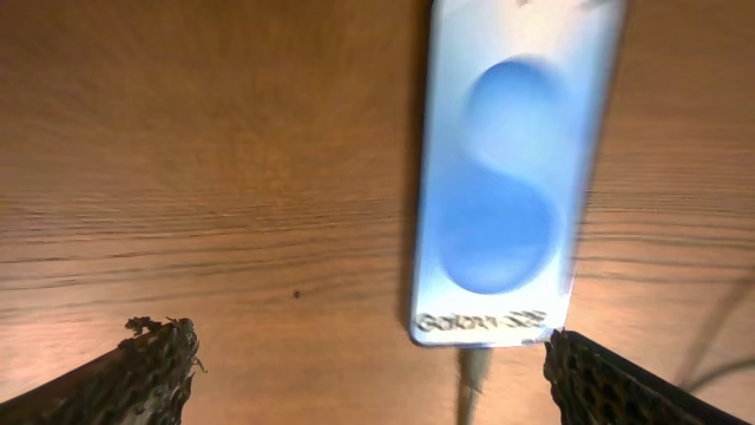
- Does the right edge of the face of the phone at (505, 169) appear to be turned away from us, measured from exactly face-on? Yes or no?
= Yes
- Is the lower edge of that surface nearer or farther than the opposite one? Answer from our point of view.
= Farther
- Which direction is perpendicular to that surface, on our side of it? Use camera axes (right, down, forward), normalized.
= x=0.12, y=0.32, z=-0.94
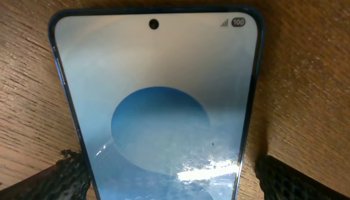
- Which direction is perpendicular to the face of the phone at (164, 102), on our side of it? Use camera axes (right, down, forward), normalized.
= x=-0.02, y=0.41, z=-0.91
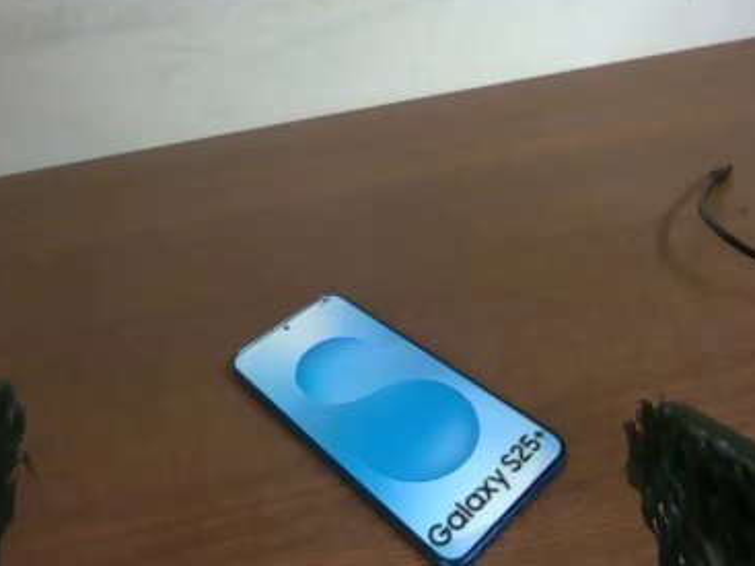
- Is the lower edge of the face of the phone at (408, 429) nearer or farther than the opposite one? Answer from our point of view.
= Nearer
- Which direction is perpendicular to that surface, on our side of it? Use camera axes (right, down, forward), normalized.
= x=-0.14, y=-0.77, z=-0.62
